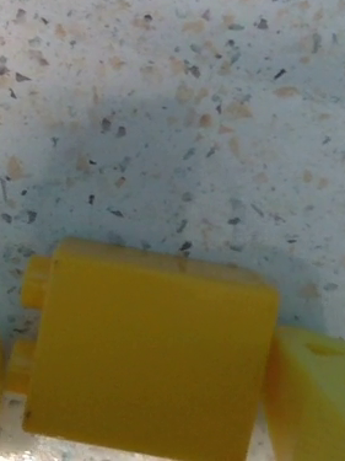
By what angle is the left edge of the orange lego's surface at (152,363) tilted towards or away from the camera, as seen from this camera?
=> 3° towards the camera.
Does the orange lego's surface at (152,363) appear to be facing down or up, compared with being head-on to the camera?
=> Down.
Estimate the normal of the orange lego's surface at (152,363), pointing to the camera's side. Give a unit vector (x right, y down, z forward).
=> [0.10, 0.16, -0.98]
